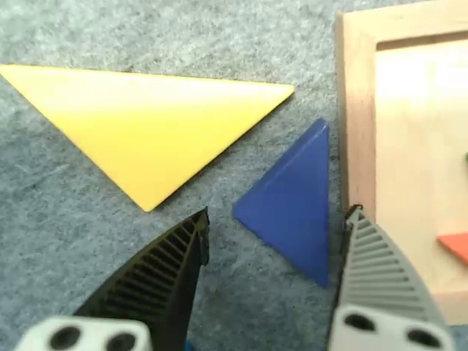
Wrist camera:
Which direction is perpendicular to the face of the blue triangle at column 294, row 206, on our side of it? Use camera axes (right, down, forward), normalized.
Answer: [-0.04, 0.34, -0.94]
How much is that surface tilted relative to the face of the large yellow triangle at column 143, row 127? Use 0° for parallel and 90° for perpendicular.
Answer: 3°
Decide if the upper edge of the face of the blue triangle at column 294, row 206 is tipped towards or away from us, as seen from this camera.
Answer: towards us
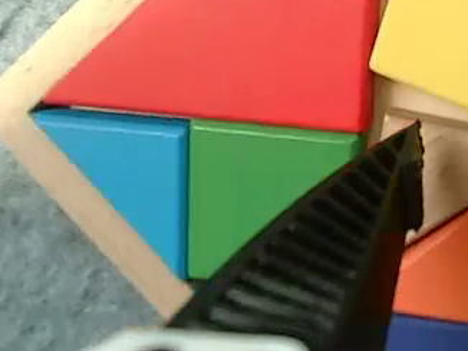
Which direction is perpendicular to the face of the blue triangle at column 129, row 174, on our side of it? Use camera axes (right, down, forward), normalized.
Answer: [-0.43, 0.34, -0.84]
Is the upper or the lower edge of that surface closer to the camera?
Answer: the upper edge
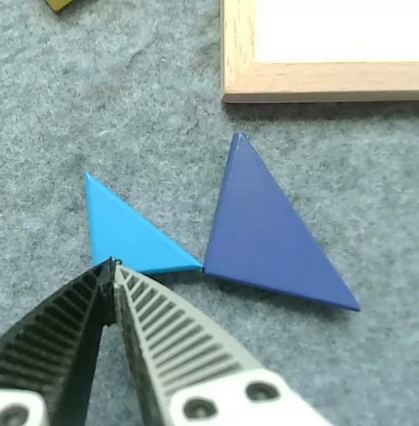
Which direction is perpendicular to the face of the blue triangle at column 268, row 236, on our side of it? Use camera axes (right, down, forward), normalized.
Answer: [0.09, -0.08, -0.99]
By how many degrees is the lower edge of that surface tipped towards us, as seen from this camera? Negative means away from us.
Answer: 1
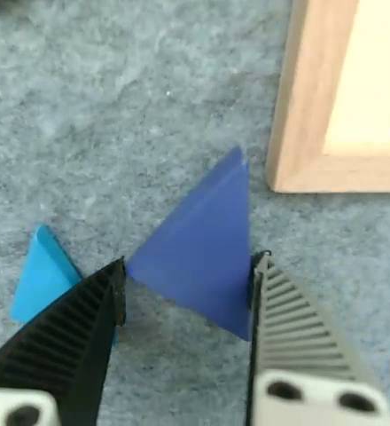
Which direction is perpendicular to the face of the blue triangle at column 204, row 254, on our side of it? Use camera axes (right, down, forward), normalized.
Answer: [0.00, 0.51, -0.86]
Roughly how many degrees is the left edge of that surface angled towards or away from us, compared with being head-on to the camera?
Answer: towards us by 1°
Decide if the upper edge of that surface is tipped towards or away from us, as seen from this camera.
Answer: towards us
